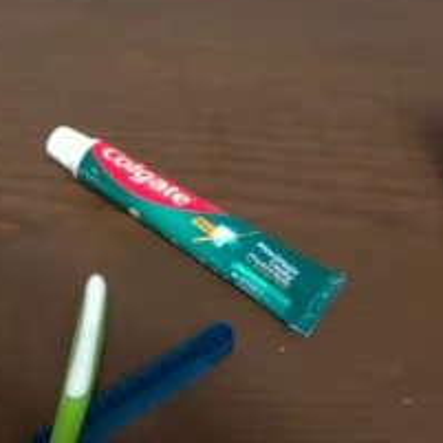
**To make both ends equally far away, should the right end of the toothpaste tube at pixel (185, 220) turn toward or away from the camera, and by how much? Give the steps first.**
Ends: right (327, 311); left (51, 134)
Axis, left to right (right, down, forward): (0.83, 0.50, -0.25)
Result: Turn it 18° away from the camera

